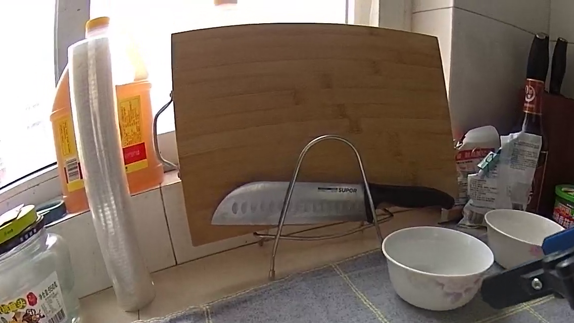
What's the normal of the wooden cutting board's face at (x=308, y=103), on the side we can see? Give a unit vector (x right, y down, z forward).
x=0.27, y=-0.16, z=-0.95
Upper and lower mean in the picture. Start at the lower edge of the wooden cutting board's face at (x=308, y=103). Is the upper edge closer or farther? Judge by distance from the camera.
Farther
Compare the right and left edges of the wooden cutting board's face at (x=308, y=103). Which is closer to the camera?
The left edge
